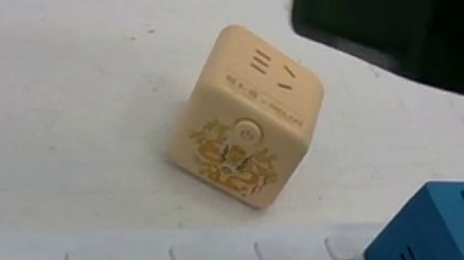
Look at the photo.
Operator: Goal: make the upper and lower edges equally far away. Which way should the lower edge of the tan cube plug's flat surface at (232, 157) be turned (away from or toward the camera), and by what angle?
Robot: turn it 37° toward the camera
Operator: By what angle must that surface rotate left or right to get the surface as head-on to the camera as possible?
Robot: turn it 16° right
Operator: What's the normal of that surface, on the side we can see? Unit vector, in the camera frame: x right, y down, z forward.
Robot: x=-0.23, y=0.56, z=-0.79
